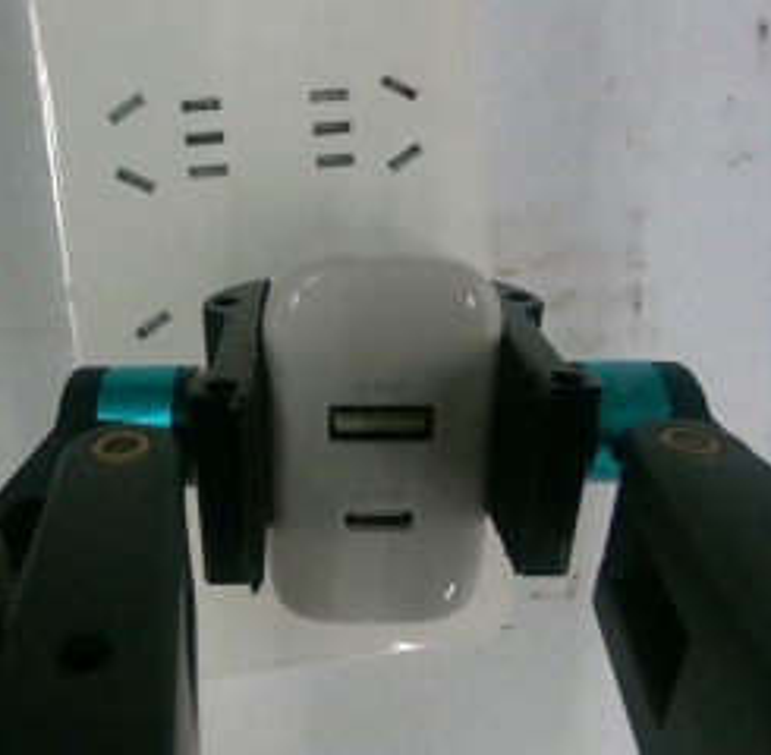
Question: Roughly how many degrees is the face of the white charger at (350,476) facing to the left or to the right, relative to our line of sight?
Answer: 1° right

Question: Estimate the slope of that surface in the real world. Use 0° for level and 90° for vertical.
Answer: 13°

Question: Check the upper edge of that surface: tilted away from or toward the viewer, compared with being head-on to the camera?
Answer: Toward

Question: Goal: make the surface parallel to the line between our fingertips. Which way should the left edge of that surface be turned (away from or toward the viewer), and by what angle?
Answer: Turn it 2° toward the viewer

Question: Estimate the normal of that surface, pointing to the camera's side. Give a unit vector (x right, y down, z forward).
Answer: [0.07, 0.28, -0.96]

